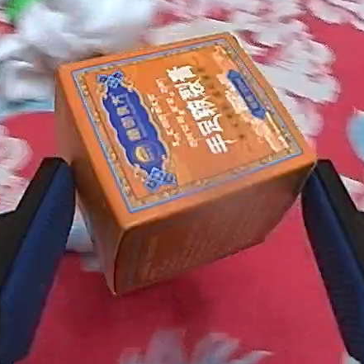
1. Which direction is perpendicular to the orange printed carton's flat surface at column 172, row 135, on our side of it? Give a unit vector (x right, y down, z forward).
(0.13, -0.42, -0.90)
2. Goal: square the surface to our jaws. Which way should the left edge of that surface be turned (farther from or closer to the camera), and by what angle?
Turn it farther from the camera by 8°.
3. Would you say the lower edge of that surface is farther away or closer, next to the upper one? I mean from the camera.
Closer.
